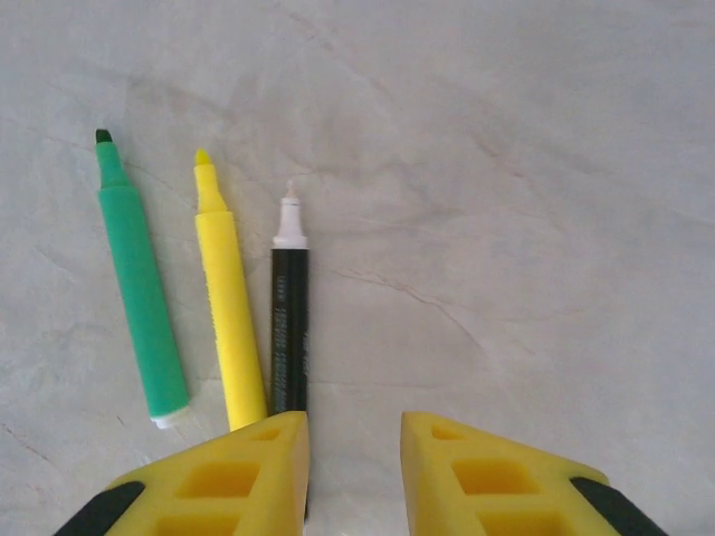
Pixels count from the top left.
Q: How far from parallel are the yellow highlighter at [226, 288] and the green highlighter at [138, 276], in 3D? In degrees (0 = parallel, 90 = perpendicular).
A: 4 degrees
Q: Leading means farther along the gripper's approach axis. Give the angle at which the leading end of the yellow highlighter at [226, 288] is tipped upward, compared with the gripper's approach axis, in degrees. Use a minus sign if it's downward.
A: 62
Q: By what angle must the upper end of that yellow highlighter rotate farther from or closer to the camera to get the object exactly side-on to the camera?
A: turn it 3 degrees closer to the camera
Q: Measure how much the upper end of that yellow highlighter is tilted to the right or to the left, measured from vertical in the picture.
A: 10 degrees to the left
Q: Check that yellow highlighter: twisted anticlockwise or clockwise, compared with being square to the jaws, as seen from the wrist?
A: anticlockwise
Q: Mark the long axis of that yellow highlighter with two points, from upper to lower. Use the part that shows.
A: [201, 150] and [251, 426]
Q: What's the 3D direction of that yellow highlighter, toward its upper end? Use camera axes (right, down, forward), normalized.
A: x=-0.19, y=-0.98, z=0.03
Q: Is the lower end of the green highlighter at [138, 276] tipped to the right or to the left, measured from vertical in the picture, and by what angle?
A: 14 degrees to the right
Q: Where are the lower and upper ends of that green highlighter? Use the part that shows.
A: [172, 415] and [103, 129]
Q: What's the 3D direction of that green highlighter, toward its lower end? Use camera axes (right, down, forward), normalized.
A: x=0.25, y=0.97, z=-0.03
